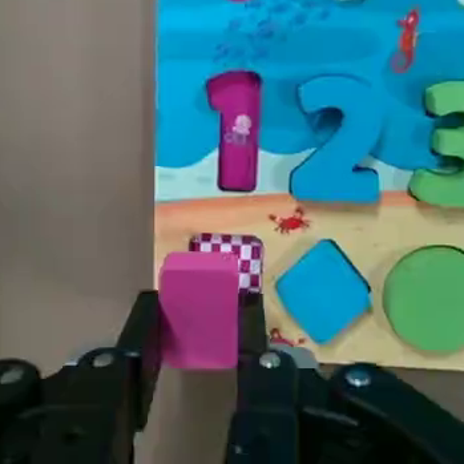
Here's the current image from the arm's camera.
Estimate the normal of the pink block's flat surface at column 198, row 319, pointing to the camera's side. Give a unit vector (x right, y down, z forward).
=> (0.04, 0.28, -0.96)
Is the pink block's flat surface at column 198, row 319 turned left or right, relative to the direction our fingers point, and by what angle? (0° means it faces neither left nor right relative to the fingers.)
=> 3° right
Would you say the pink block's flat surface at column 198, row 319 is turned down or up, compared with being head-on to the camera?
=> down
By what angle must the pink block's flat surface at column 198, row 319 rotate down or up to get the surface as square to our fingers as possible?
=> 0°
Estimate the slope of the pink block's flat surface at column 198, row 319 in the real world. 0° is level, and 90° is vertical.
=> 8°
